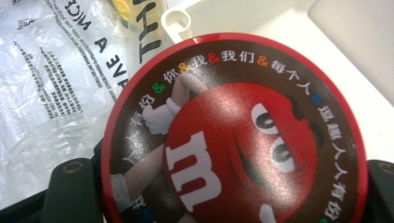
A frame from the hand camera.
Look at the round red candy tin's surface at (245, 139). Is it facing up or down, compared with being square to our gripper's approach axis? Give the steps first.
Normal (right, down, forward): x=0.01, y=-0.18, z=-0.98
Fingers: x=-0.01, y=-0.31, z=0.95
Result: up
